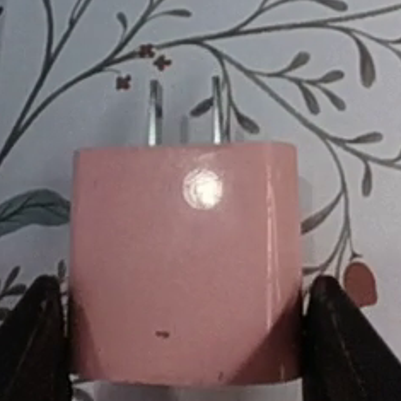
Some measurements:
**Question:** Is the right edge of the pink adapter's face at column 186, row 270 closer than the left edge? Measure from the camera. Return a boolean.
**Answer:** True

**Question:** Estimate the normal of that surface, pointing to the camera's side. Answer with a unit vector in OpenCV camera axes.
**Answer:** [-0.14, -0.13, -0.98]

